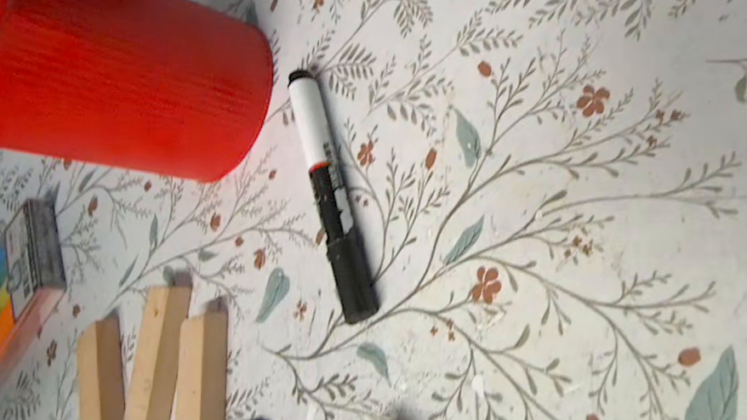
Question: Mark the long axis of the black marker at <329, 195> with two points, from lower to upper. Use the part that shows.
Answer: <361, 320> and <297, 70>

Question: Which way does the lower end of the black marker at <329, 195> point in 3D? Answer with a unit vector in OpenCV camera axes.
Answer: (0.27, 0.86, -0.43)

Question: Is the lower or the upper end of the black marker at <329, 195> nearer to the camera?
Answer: lower

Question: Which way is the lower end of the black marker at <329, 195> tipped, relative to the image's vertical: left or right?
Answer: right

